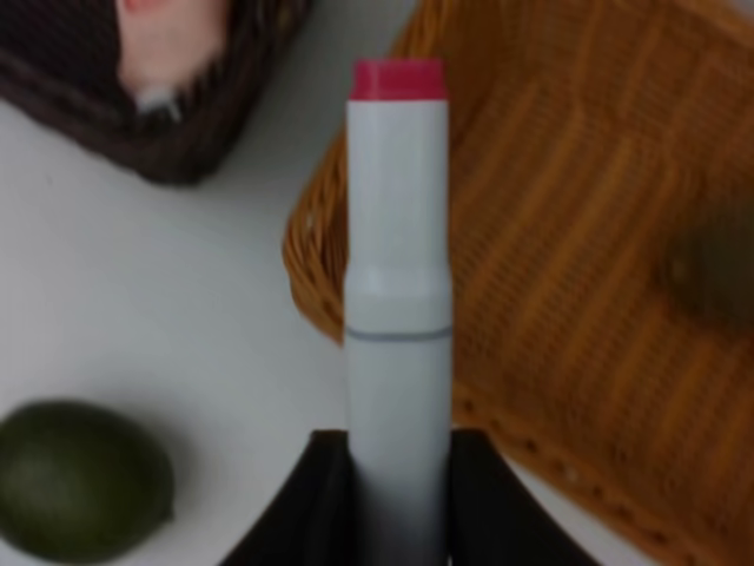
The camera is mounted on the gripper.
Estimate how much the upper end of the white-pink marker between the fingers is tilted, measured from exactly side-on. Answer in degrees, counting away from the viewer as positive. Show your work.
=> Ends: upper (395, 61); lower (403, 565)
Axis, lower to upper (right, down, forward): [-0.02, -0.98, -0.18]
Result: -14
